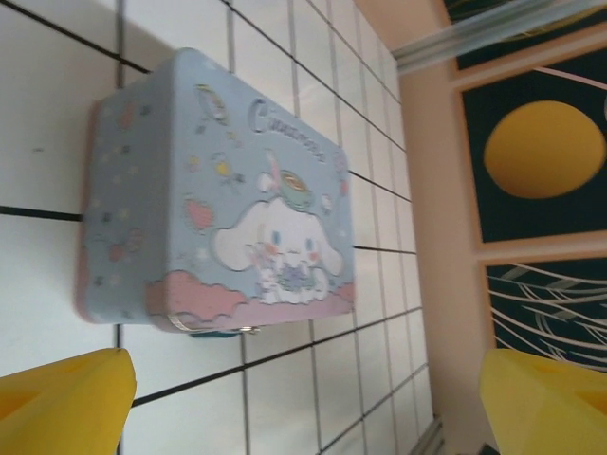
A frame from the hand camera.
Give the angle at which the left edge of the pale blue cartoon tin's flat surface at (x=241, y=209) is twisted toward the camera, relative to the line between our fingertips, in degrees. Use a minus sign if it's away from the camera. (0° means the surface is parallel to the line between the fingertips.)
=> 57
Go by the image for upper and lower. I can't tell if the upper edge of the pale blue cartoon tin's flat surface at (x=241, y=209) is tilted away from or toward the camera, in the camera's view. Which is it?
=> away from the camera
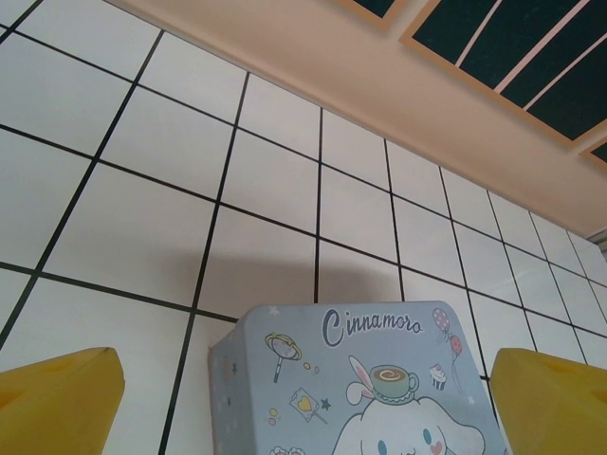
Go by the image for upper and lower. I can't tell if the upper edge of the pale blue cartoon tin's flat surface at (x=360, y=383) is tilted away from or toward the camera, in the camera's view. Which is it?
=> away from the camera
